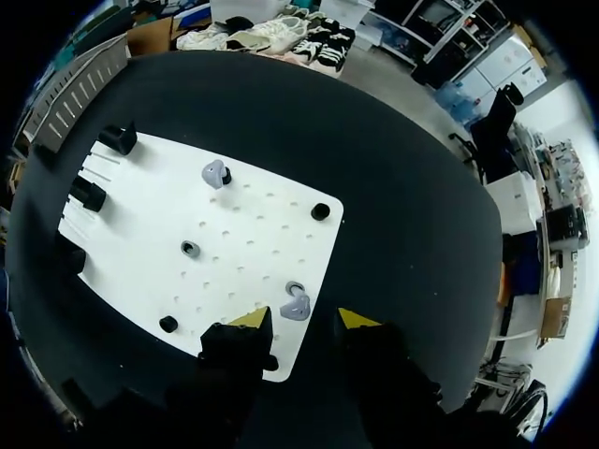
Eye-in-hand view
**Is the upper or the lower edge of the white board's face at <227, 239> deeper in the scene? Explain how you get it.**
Normal (right, down, forward): [0.20, -0.22, -0.95]
Result: the upper edge

